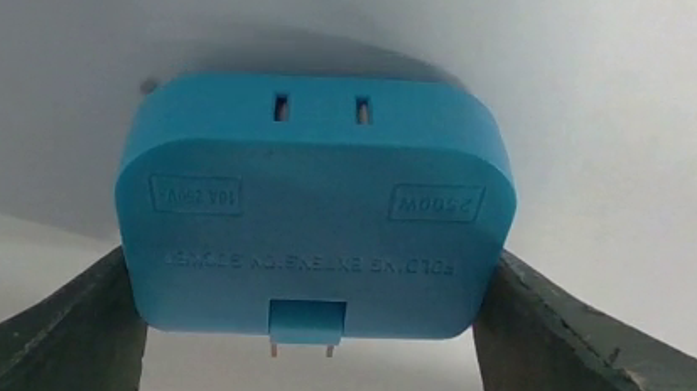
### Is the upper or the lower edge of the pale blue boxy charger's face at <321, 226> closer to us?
Upper.

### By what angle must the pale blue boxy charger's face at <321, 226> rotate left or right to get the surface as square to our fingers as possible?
Turn it left by 1 degree.

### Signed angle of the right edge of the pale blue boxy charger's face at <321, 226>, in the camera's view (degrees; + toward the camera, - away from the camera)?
-2

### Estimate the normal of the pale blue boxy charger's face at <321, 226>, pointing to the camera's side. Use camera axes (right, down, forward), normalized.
[0.06, 0.66, -0.75]

